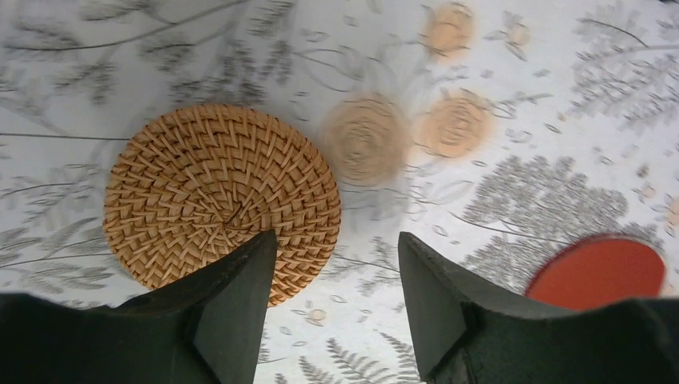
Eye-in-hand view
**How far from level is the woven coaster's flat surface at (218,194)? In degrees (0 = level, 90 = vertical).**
2 deg

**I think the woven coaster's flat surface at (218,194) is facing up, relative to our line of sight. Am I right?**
no

